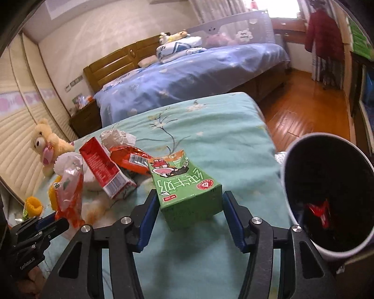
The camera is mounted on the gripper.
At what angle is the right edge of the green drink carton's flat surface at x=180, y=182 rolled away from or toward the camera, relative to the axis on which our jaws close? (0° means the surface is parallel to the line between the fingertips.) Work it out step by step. Normal (right, down, forward): x=-0.16, y=-0.89, z=-0.42
Line between the fingertips: x=1.00, y=0.00, z=-0.02
Result: Toward the camera by 9°
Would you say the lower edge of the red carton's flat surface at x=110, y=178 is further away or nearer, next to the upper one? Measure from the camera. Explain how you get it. Normal (right, down, forward): x=0.07, y=-0.43, z=-0.90
Result: Nearer
